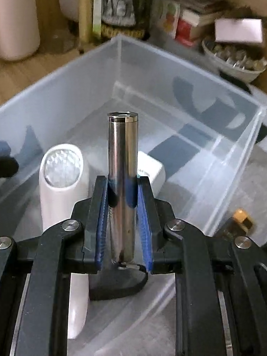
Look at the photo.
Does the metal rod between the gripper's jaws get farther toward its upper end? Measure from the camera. no
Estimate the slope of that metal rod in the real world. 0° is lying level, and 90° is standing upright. 47°
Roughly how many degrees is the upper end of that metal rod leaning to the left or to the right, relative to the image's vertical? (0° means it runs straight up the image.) 0°
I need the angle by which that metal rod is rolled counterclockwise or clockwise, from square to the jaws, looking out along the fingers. CCW by 1°
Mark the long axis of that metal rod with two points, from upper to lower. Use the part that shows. [122, 111] and [122, 263]
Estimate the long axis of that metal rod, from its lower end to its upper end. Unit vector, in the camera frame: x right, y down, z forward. x=0.01, y=-0.94, z=-0.35
